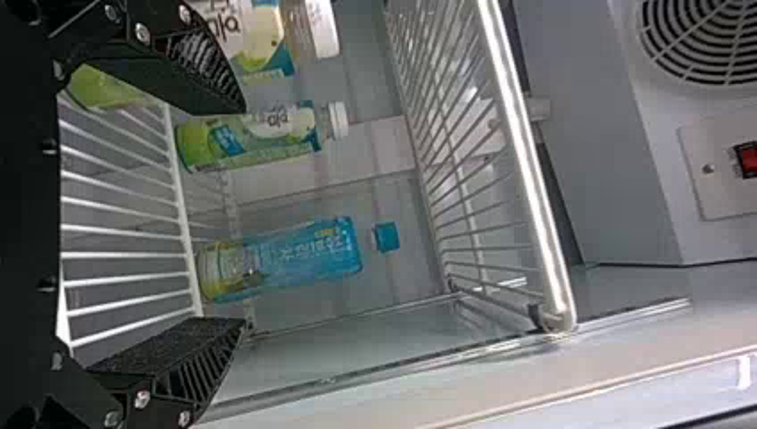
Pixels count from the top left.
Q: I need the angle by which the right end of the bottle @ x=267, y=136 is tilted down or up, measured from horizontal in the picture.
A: 11 degrees up
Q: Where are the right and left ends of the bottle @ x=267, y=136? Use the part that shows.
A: x=347, y=121 and x=178, y=153
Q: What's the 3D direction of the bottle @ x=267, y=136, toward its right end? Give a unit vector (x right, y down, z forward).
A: (0.98, -0.21, 0.07)
